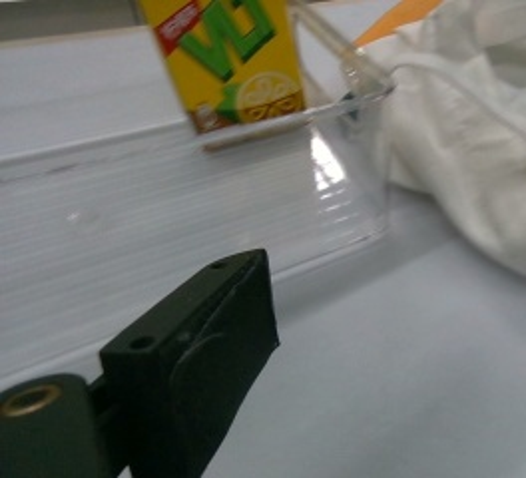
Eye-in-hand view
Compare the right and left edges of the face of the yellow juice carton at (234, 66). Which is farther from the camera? right
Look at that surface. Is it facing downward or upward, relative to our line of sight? down
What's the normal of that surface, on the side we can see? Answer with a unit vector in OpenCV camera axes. (0.26, 0.64, -0.73)
